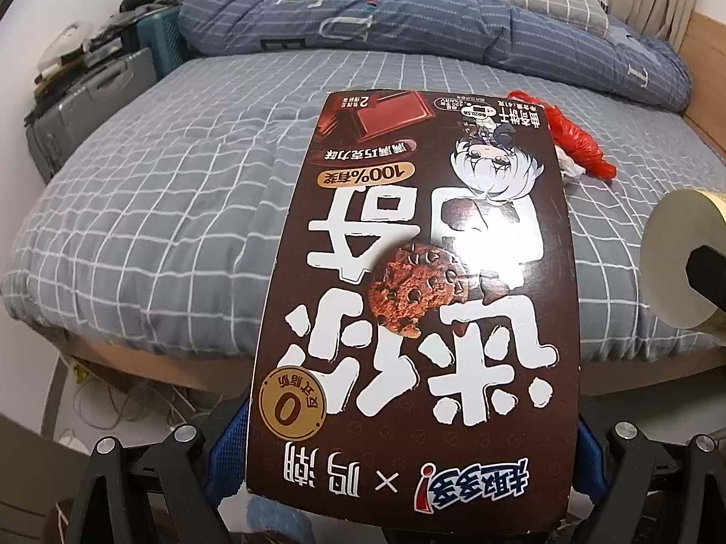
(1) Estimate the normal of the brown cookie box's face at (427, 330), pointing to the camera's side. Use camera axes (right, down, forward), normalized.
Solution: (-0.19, -0.39, -0.90)
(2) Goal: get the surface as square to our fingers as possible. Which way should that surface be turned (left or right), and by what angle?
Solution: turn it right by 6°
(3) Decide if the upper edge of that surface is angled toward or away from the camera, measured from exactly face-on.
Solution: away from the camera
